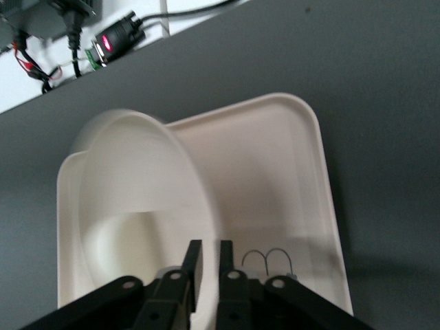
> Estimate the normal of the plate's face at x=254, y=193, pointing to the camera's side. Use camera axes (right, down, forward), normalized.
(-0.43, -0.13, -0.90)
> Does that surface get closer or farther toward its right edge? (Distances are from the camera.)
Closer
